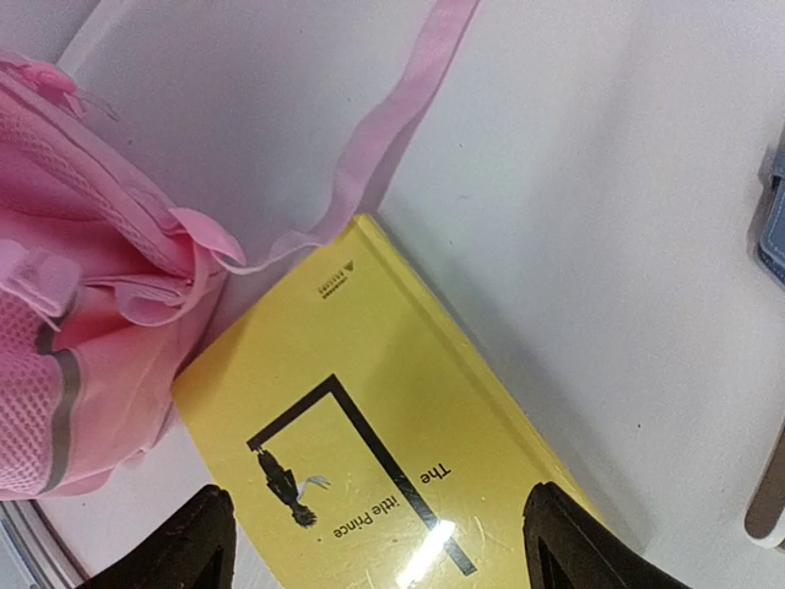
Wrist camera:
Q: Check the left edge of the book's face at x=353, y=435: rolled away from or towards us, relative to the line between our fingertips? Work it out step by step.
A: Normal (right, down, forward): (-0.28, -0.19, -0.94)
Line between the fingertips: (1.00, -0.01, 0.02)
Result: away
